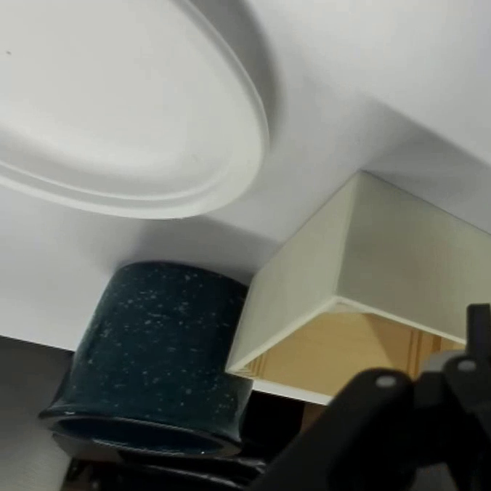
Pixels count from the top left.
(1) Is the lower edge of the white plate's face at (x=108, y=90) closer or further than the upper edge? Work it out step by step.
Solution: Normal (right, down, forward): (-0.28, 0.82, -0.49)
Result: further
